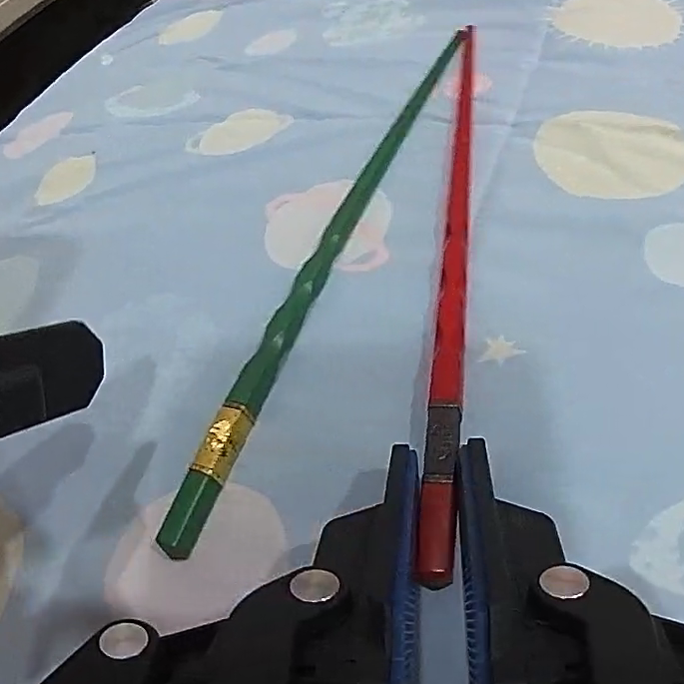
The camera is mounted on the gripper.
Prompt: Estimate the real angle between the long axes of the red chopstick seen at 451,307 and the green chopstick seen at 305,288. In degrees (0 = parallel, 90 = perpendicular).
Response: 13°

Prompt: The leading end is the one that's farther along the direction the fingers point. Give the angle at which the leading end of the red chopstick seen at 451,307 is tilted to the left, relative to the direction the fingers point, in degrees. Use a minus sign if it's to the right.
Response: -4

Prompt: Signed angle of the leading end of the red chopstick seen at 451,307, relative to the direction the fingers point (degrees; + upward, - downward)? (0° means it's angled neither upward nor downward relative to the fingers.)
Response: 33

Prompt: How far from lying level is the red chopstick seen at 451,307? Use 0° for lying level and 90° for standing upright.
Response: 2°

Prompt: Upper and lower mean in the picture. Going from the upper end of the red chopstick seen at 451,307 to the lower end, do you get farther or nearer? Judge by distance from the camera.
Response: Nearer

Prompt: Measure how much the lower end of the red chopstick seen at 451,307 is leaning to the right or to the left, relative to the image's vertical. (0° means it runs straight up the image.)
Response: Left by 4°

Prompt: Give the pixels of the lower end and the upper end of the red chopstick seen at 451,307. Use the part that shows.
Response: 432,587 and 469,27

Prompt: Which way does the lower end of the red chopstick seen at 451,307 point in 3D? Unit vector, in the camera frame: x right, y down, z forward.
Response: [-0.16, 0.77, -0.61]

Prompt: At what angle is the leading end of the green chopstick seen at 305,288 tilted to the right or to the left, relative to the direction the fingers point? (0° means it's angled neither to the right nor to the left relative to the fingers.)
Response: Right by 20°

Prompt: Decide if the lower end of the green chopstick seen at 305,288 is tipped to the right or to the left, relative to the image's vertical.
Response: Left

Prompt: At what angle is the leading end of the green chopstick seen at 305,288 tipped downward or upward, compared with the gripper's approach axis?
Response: Up by 36°

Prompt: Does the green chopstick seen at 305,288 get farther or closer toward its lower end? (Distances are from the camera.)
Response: Closer

